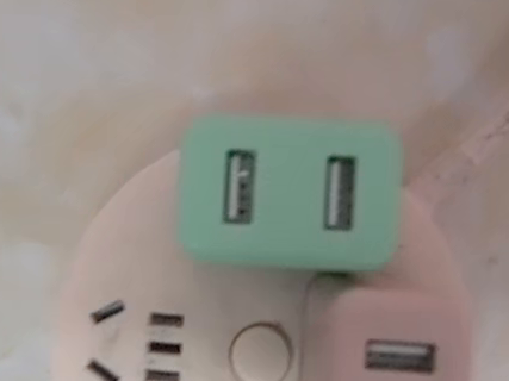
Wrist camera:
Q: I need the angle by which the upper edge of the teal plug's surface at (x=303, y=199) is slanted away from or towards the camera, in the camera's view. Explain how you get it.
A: Normal (right, down, forward): [0.05, -0.06, -1.00]
Result: 3° away.
